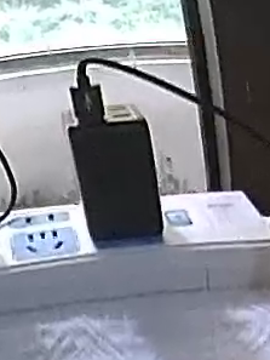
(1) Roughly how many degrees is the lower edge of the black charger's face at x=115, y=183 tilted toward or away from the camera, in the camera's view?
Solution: 21° away from the camera
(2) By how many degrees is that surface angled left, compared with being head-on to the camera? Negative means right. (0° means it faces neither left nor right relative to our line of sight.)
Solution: -6
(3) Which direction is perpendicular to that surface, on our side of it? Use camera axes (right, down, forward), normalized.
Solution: [0.12, 0.35, -0.93]
